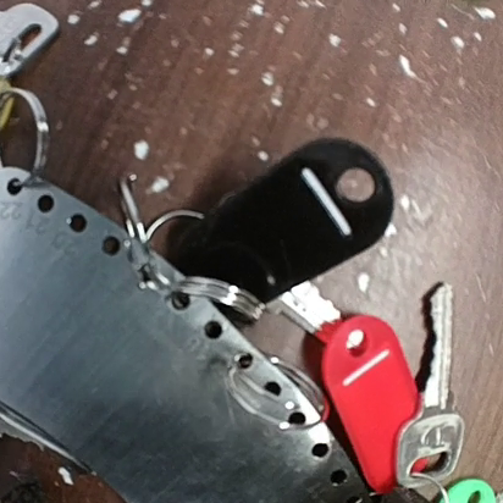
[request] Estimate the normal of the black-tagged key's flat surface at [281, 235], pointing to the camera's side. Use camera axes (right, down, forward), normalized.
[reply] (-0.30, 0.31, -0.90)
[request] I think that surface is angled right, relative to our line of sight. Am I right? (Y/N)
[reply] N
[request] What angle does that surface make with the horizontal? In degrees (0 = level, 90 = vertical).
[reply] 34 degrees
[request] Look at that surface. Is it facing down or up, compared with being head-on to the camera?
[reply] down
